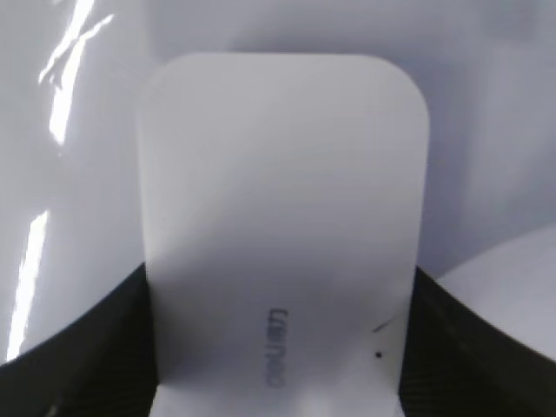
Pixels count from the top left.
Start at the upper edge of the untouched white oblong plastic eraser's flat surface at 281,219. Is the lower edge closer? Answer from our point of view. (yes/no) no
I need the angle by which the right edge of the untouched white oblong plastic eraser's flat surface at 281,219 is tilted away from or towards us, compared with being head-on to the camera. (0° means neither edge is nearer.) towards us by 6 degrees
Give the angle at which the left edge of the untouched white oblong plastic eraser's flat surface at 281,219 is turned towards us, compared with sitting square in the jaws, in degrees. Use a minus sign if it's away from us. -7
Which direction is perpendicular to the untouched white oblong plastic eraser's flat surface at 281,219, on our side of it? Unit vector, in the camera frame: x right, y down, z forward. [-0.10, 0.35, -0.93]
